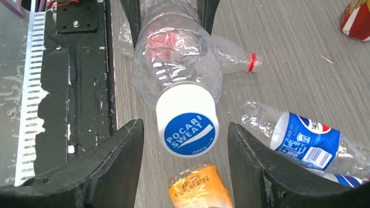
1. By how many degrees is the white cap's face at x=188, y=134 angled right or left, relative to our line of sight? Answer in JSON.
{"direction": "right", "degrees": 7}
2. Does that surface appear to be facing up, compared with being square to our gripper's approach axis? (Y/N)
Y
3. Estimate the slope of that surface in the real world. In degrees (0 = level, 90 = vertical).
56 degrees.
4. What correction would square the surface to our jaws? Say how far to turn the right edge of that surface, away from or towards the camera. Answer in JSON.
{"turn": "towards", "degrees": 6}
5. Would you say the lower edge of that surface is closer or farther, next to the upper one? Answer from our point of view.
Farther.
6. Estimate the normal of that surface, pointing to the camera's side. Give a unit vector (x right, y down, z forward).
[0.09, 0.51, -0.86]
